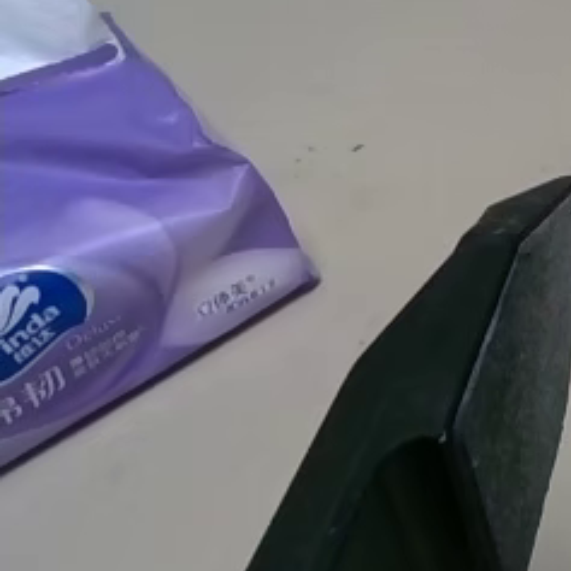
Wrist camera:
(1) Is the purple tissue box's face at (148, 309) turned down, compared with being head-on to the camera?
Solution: Yes
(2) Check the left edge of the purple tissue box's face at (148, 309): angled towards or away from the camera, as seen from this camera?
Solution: Towards the camera
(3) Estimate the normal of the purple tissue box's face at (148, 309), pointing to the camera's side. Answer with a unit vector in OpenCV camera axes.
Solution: x=0.43, y=0.46, z=-0.78
